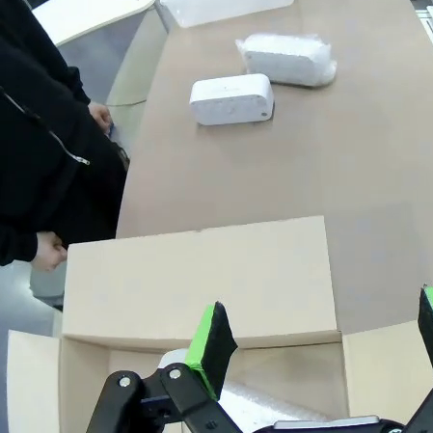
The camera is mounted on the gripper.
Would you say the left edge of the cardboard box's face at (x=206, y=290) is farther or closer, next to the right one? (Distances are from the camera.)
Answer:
farther
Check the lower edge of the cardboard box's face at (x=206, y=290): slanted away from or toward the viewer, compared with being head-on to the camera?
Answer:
toward the viewer
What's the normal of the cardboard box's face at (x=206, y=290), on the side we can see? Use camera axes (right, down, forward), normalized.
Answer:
(-0.34, -0.38, -0.86)
